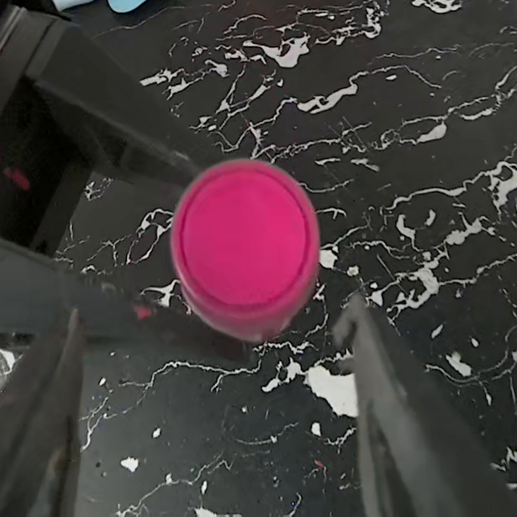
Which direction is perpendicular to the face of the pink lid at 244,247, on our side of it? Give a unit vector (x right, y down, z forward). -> (-0.06, -0.17, -0.98)
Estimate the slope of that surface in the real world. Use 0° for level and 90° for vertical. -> 8 degrees.
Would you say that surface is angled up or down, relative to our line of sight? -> Up.
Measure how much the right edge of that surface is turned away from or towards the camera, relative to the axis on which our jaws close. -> Towards by 7 degrees.
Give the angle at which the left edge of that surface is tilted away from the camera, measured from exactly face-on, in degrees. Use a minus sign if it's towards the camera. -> 5
